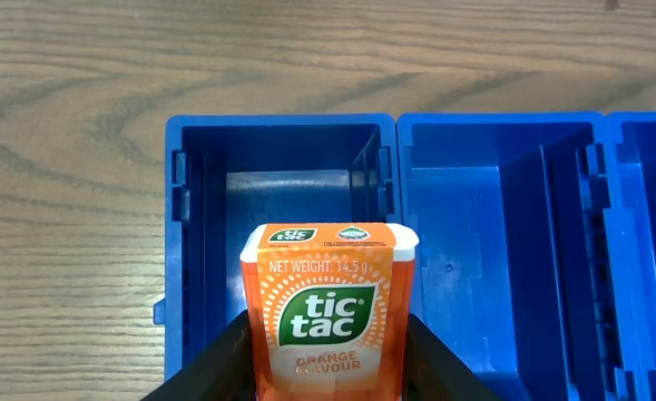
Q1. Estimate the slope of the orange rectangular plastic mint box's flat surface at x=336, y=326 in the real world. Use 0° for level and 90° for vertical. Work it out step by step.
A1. Normal (right, down, forward): [0.02, 0.27, -0.96]
Up: [0.06, -0.15, -0.99]
Result: 24°

